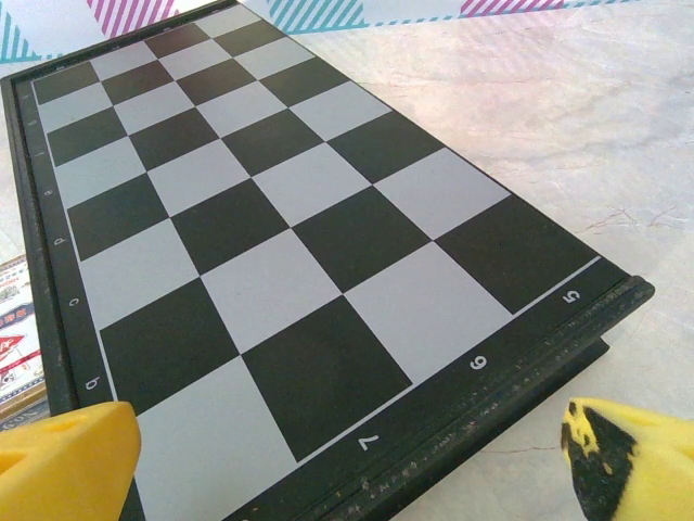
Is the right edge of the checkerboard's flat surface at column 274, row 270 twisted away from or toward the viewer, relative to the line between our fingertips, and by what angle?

6 degrees toward

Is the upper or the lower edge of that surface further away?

upper

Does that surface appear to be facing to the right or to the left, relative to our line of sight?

left

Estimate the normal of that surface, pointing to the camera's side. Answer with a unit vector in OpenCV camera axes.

(-0.12, -0.62, -0.77)

